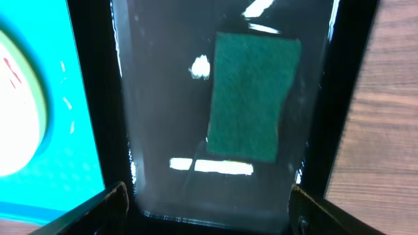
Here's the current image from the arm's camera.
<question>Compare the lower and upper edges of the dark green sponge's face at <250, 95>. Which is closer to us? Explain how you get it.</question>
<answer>Normal (right, down, forward): [-0.16, 0.37, -0.91]
Result: the upper edge</answer>
